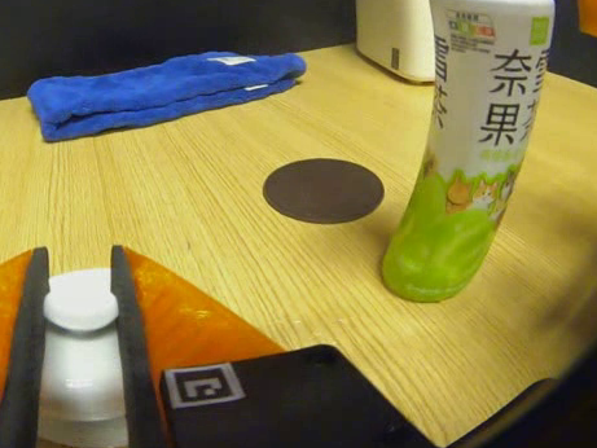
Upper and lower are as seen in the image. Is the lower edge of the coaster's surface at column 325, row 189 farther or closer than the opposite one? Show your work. Normal (right, down, forward): (0.06, -0.75, -0.66)
Result: closer
